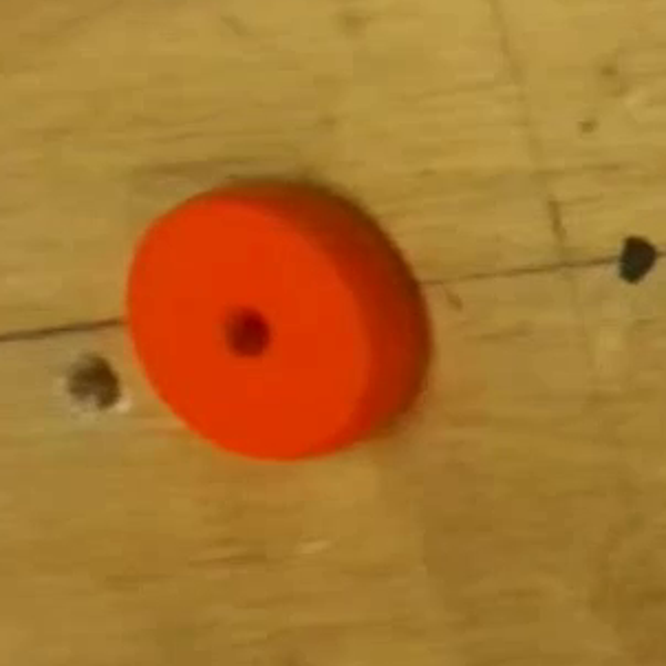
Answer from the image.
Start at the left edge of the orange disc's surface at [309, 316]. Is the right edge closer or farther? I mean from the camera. closer
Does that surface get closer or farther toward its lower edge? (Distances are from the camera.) farther
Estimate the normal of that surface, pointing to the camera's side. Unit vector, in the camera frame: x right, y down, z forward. [-0.62, 0.27, -0.74]
